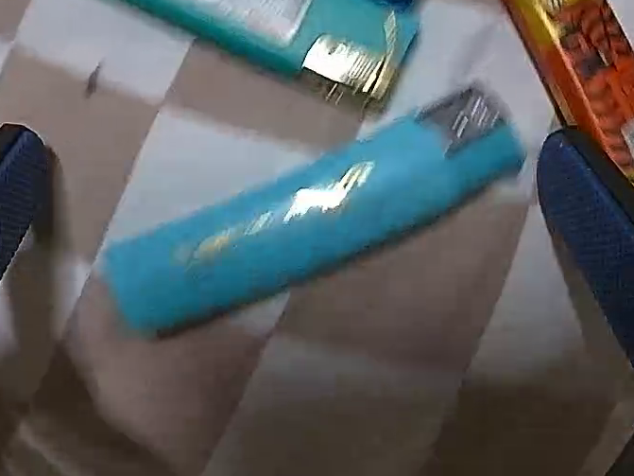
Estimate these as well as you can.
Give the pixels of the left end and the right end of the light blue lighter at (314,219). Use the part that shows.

(114,301) and (506,116)

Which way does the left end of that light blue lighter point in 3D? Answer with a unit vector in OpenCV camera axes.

x=-0.90, y=0.44, z=0.04

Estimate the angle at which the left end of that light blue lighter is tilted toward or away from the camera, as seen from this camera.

2° away from the camera.

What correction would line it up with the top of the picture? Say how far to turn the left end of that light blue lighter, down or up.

Turn it 25° up.

